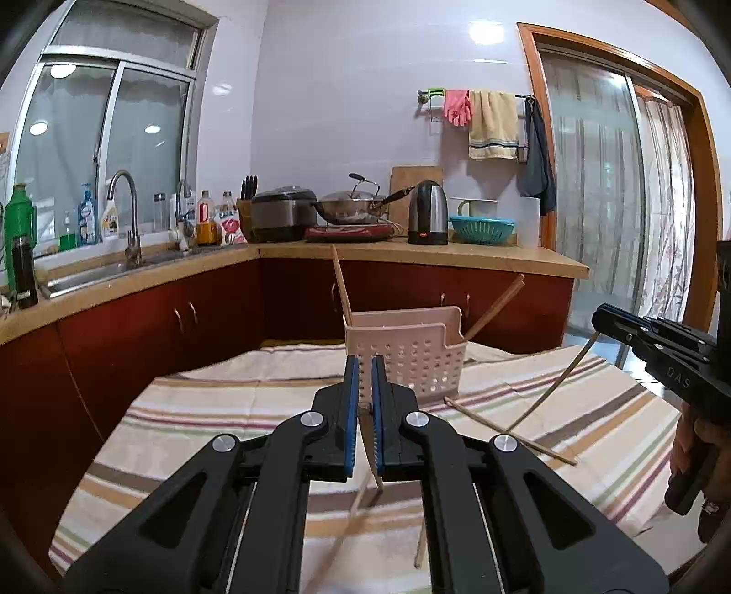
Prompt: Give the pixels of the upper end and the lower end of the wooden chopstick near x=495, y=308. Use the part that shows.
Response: x=525, y=276 and x=464, y=340

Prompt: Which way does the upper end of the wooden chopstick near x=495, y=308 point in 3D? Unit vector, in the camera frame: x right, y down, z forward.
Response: [0.51, -0.70, -0.49]

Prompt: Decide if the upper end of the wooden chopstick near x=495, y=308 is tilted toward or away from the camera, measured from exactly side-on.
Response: toward

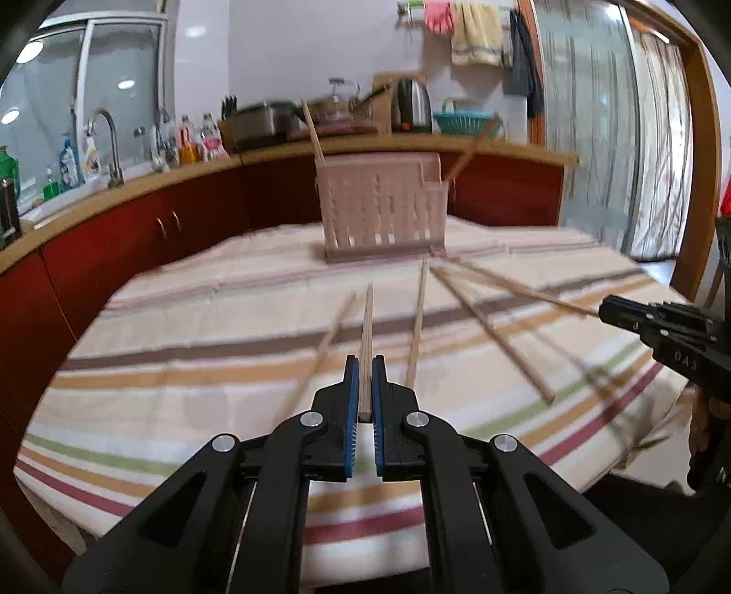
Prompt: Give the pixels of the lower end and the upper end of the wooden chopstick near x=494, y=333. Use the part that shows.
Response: x=554, y=401 and x=430, y=267

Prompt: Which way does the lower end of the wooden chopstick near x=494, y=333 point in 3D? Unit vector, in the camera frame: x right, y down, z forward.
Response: [0.23, 0.50, -0.84]

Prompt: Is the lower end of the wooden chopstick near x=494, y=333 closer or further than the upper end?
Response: closer

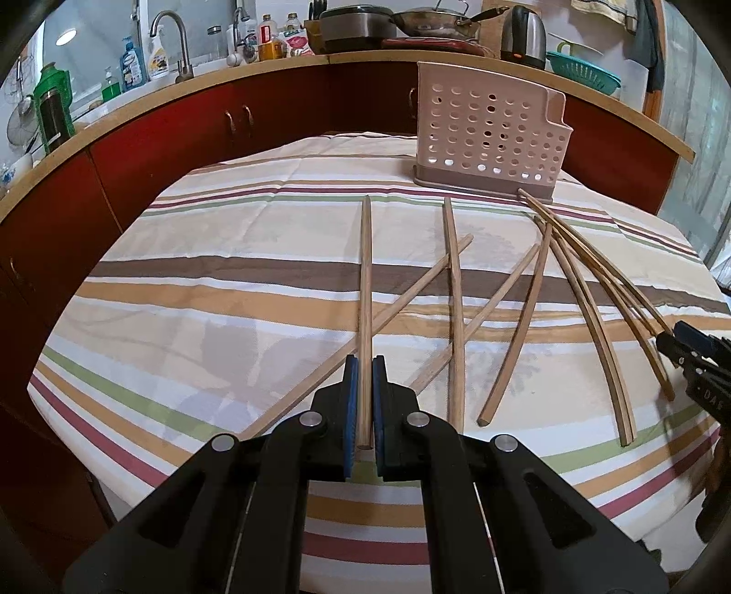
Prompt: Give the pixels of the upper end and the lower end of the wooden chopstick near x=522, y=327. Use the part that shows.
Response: x=549, y=223 and x=481, y=426

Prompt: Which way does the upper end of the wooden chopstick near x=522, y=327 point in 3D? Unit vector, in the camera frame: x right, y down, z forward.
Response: [0.59, -0.62, 0.52]

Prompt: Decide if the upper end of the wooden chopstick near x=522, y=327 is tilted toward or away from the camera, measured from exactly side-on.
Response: away

